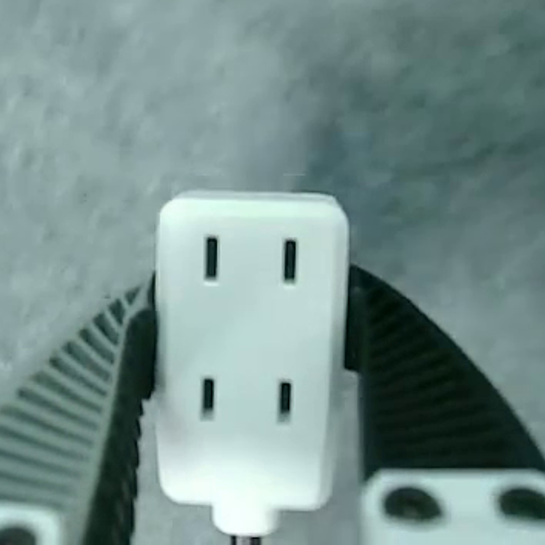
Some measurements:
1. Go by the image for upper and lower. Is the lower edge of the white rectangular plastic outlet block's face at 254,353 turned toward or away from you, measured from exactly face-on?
away from me
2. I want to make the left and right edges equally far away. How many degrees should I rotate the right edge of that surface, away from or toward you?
turn it away from me by 5 degrees
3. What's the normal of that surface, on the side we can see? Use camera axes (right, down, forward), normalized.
[-0.06, 0.27, -0.96]
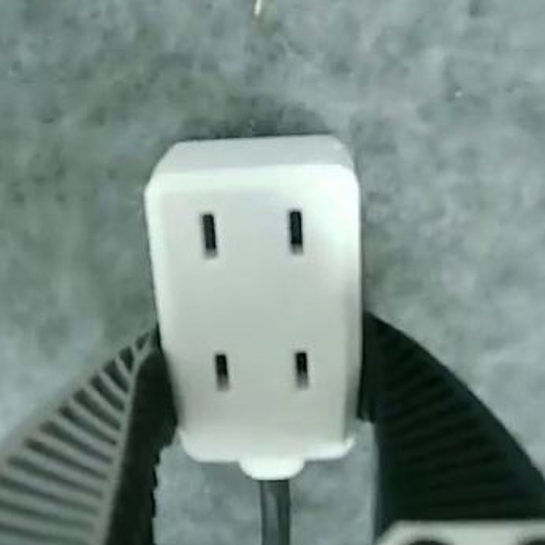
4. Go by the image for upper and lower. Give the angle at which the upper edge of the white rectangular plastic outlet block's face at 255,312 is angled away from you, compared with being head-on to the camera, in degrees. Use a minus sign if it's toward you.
-28
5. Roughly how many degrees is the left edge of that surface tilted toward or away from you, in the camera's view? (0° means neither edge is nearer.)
away from me by 5 degrees
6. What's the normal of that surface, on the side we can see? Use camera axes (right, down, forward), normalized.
[-0.05, 0.42, -0.91]
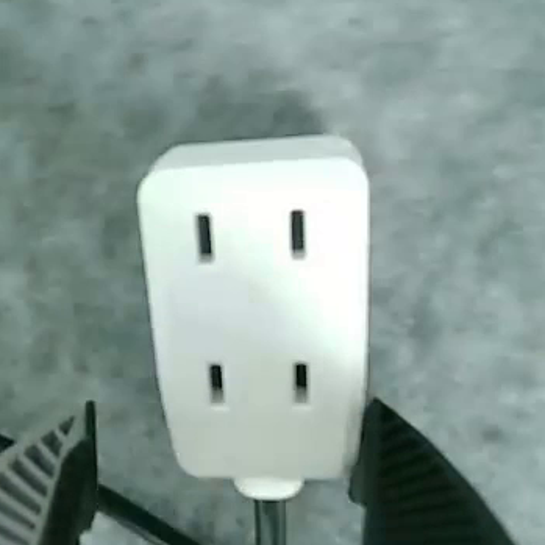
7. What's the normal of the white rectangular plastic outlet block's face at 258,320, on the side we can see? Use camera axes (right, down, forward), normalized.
[-0.01, 0.42, -0.91]
